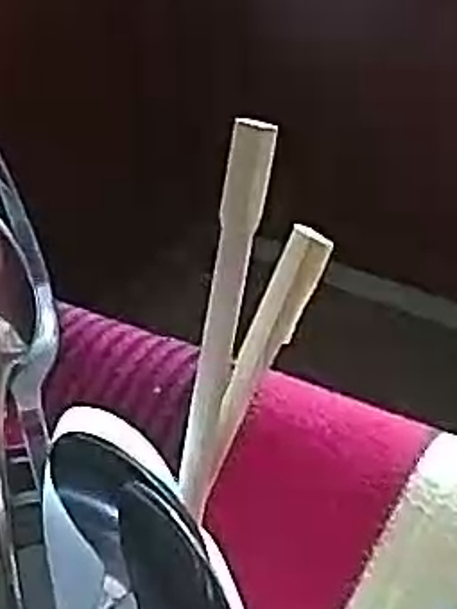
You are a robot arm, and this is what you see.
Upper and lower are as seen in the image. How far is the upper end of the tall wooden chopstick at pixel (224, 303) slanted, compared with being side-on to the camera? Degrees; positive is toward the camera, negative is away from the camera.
14

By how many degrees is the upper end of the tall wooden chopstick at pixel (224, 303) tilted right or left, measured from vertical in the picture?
Right by 10 degrees.

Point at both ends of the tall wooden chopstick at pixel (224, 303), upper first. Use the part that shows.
(258, 119) and (190, 487)

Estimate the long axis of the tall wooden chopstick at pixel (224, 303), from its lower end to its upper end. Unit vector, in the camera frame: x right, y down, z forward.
x=0.18, y=-0.96, z=-0.23

